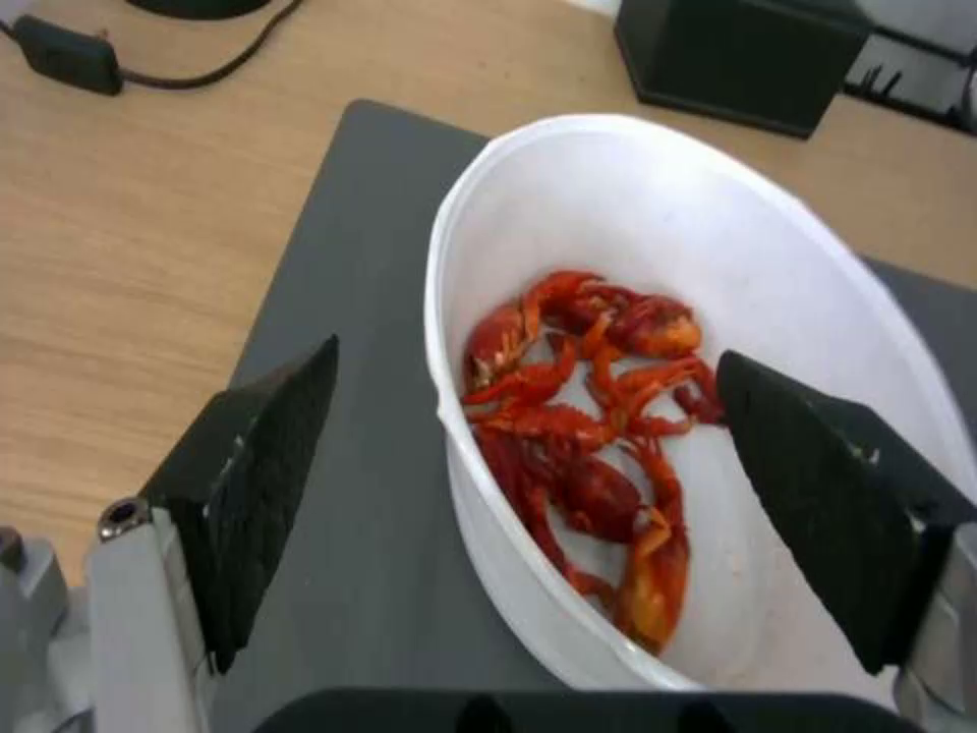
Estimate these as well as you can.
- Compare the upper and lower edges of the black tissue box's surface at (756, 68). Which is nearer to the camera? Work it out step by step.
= Normal (right, down, forward): (0.04, 0.79, -0.61)
Result: Upper.
